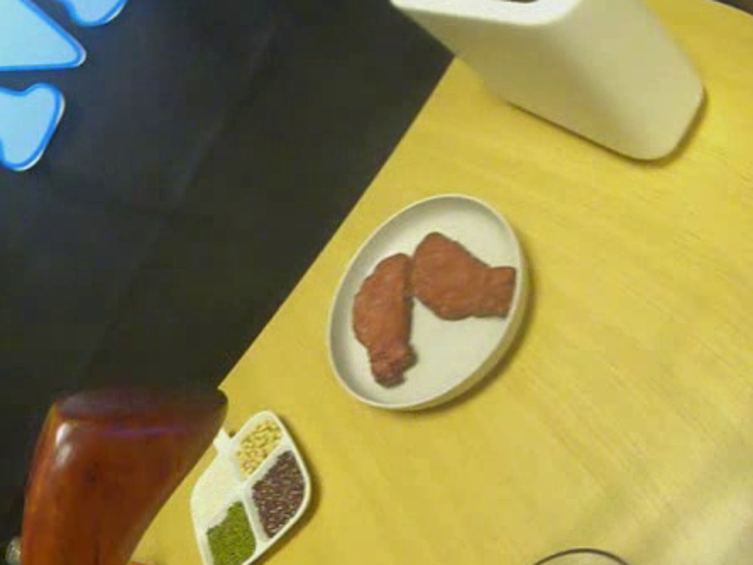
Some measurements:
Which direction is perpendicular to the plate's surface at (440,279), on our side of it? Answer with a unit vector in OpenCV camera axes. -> [-0.64, -0.41, -0.65]
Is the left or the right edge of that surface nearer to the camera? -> right
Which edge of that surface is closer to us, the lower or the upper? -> lower
